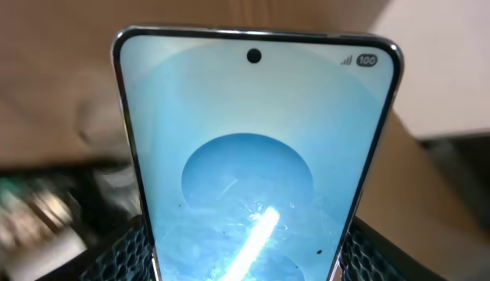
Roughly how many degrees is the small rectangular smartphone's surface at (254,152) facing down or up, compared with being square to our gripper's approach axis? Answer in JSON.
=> {"direction": "down", "degrees": 2}
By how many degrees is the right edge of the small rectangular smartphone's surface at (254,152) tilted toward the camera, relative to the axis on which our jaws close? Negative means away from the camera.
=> 3
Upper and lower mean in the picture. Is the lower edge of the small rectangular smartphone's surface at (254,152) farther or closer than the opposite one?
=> farther
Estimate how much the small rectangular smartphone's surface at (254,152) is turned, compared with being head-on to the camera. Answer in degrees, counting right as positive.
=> -1
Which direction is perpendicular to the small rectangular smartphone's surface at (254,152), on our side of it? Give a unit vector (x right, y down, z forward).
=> x=-0.05, y=0.46, z=-0.89
